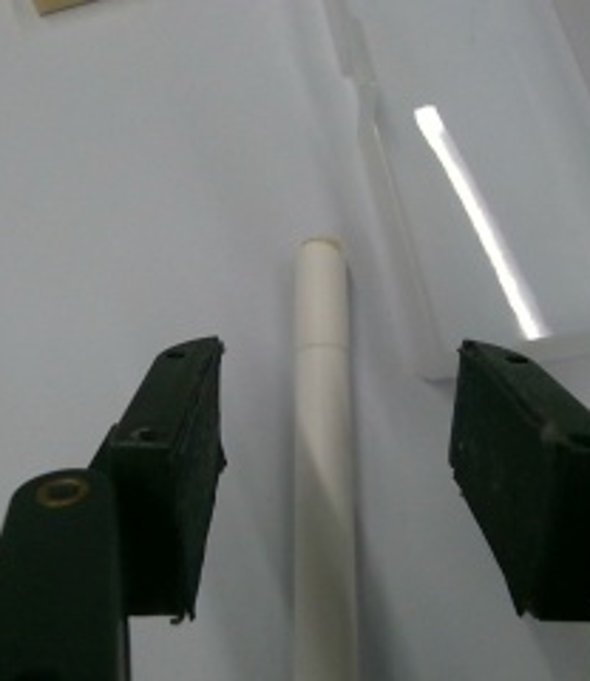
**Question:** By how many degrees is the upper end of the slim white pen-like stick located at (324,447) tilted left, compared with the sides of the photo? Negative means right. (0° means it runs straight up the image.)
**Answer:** 1

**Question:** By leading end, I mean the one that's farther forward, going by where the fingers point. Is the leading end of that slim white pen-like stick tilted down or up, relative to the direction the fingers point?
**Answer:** up

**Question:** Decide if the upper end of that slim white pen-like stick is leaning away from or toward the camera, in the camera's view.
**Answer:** away from the camera

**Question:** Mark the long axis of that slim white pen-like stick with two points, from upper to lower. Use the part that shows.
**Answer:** (321,239) and (327,680)

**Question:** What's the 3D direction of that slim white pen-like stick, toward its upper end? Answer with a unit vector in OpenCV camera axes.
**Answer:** [0.00, -0.94, 0.33]

